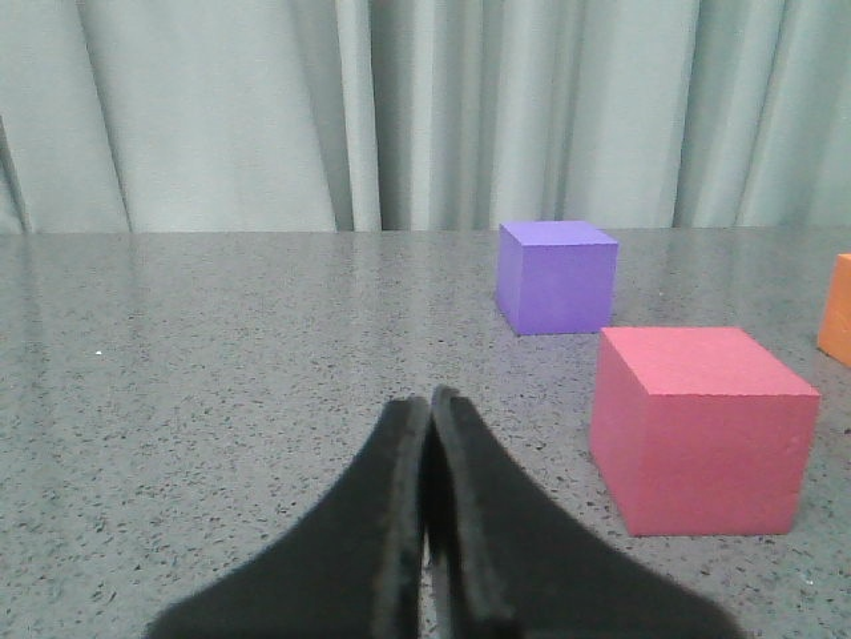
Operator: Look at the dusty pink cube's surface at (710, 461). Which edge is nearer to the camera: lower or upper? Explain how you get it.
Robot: Normal (right, down, forward): x=0.00, y=0.38, z=-0.93
Result: The upper edge.
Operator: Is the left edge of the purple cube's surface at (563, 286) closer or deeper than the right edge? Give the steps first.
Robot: Normal (right, down, forward): x=0.12, y=0.38, z=-0.92
Result: Closer.
